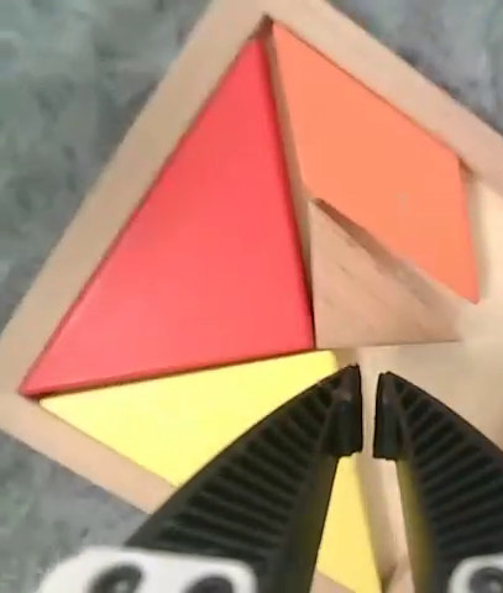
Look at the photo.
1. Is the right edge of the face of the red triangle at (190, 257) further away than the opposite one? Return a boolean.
false
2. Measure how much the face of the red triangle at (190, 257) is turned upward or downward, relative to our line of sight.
down by 2 deg
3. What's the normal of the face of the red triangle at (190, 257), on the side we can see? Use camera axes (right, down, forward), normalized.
[-0.22, 0.10, -0.97]
